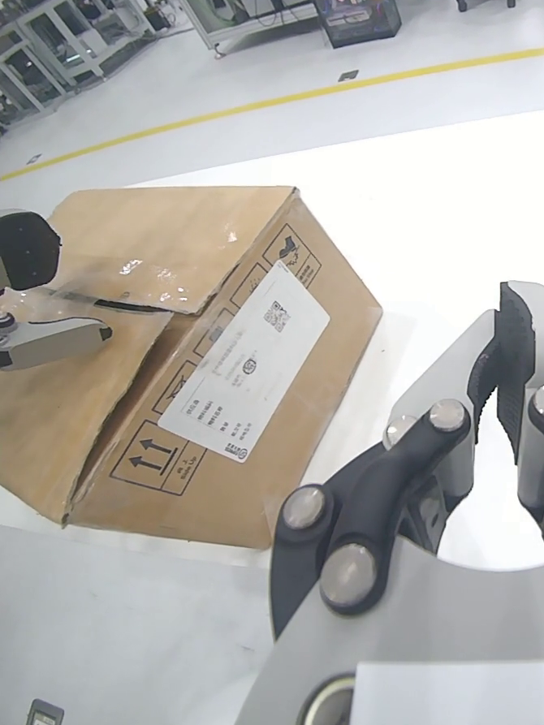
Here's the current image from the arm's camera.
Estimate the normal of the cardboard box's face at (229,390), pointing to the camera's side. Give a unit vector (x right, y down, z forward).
(0.64, 0.17, -0.75)
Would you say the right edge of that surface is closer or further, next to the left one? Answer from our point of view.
Further
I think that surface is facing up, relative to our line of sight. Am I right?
No
